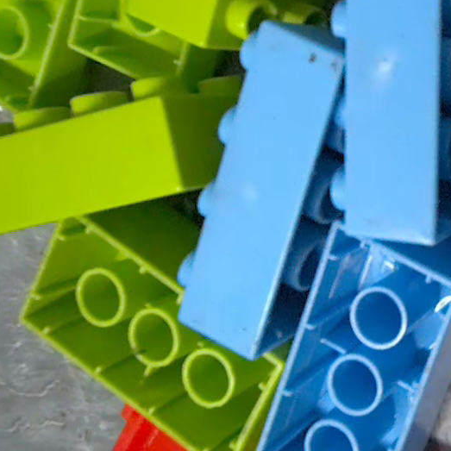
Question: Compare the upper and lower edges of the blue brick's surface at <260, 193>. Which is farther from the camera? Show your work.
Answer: Normal (right, down, forward): x=-0.67, y=0.20, z=-0.71
Result: lower

